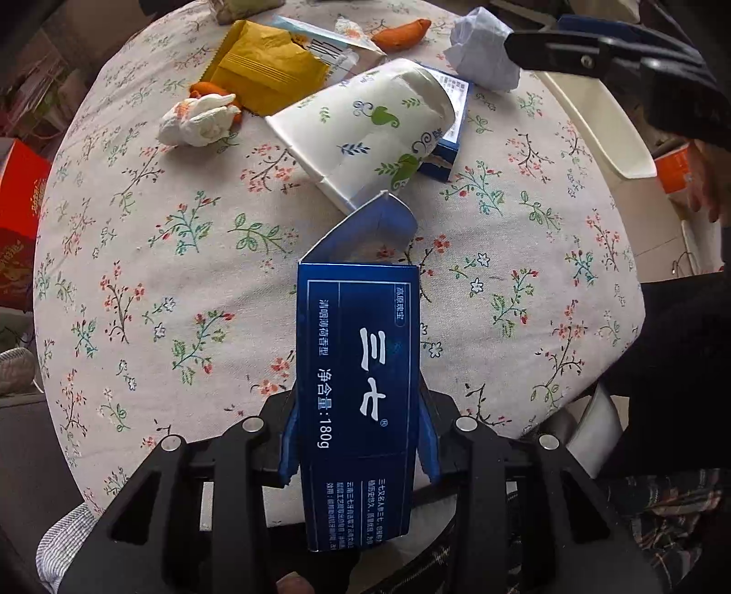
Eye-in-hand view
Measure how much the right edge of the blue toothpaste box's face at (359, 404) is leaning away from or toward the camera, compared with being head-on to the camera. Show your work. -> Normal (right, down, forward): x=0.19, y=-0.09, z=-0.98
Result: 10° away
